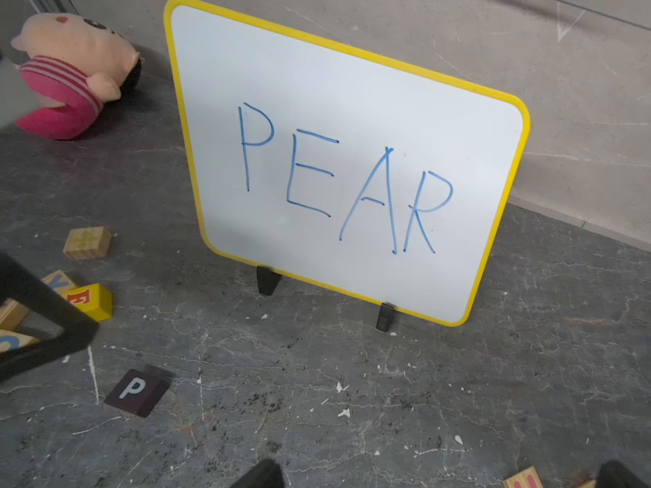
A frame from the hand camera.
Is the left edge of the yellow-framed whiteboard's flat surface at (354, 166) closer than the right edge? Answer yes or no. No.
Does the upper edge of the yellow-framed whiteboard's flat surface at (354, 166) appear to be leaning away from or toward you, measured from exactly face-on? Toward me.
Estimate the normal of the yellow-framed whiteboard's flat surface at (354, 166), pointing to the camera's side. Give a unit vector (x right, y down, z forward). (-0.45, 0.40, -0.80)
